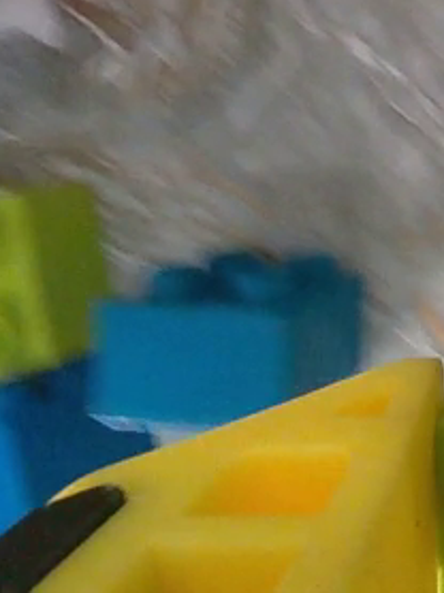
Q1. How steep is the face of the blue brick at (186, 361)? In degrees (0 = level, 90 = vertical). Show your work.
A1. Normal (right, down, forward): [-0.50, 0.15, -0.86]
Up: [-0.52, 0.19, -0.83]
Result: 3 degrees.

